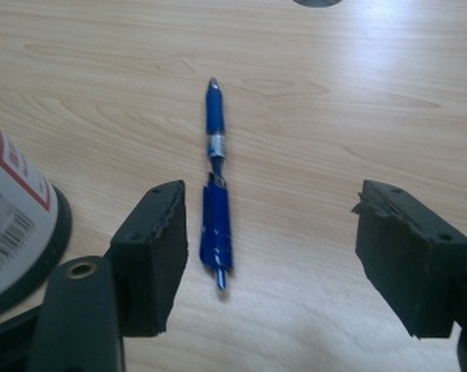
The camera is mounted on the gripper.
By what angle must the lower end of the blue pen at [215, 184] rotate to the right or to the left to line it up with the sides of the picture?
Turn it 1° left
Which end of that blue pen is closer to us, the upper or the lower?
Lower
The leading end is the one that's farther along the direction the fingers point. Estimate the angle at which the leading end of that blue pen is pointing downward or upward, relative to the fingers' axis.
39° up
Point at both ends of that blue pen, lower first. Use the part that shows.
[217, 289] and [214, 78]
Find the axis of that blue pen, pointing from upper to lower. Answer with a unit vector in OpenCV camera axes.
x=0.04, y=0.83, z=-0.55
